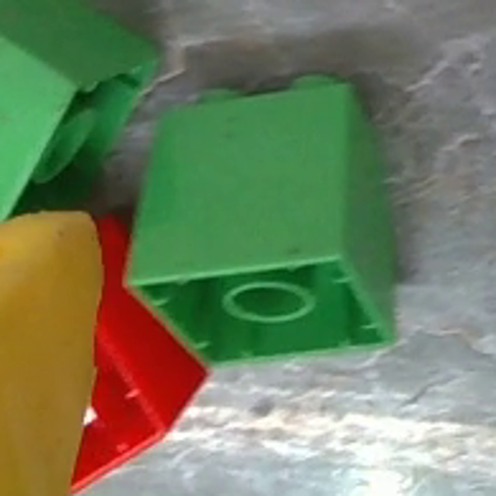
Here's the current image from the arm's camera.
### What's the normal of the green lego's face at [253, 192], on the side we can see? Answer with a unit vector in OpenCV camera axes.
[-0.29, -0.43, -0.86]

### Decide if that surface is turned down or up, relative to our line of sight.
Up

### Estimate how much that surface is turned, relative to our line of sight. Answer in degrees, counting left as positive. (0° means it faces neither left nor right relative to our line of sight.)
19

